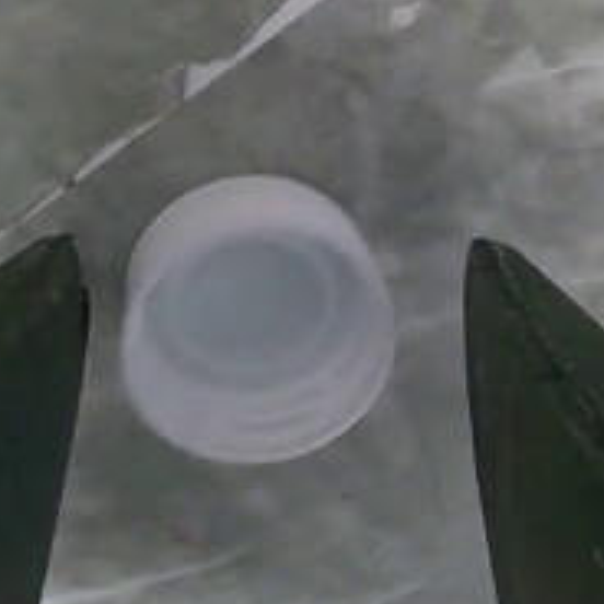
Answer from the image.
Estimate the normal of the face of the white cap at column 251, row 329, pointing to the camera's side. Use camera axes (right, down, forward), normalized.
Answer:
[0.18, 0.42, -0.89]
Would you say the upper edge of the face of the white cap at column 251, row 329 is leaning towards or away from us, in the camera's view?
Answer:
towards us
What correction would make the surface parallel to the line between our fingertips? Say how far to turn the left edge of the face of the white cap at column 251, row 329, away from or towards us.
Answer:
turn it 12° away from us
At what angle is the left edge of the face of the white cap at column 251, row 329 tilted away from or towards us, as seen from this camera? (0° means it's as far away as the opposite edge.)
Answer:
10° towards us
